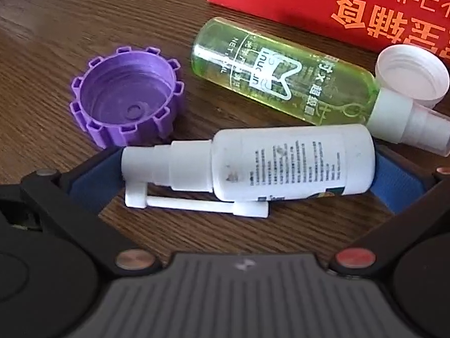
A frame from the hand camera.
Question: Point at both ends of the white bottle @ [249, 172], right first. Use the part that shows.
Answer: [375, 152] and [123, 182]

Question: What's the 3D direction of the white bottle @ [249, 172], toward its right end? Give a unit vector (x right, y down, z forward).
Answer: [0.98, -0.11, -0.19]

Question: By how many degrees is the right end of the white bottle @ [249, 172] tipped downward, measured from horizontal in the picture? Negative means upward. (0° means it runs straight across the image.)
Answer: -7

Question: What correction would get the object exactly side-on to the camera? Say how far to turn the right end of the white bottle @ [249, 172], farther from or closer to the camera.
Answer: turn it 8° farther from the camera

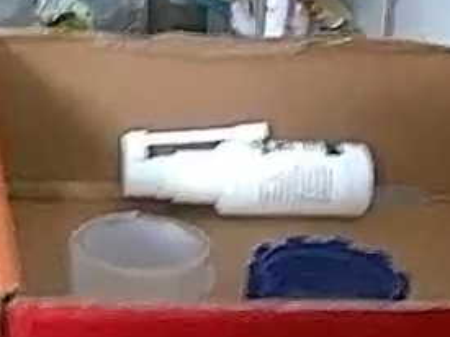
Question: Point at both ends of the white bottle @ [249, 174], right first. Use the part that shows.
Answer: [376, 185] and [122, 164]

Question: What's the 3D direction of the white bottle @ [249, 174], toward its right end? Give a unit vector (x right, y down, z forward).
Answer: [1.00, 0.07, 0.05]

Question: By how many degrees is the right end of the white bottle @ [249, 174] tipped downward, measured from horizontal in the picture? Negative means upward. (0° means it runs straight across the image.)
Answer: 5

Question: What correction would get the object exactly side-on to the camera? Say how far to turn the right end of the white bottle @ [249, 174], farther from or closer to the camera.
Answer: turn it 4° closer to the camera

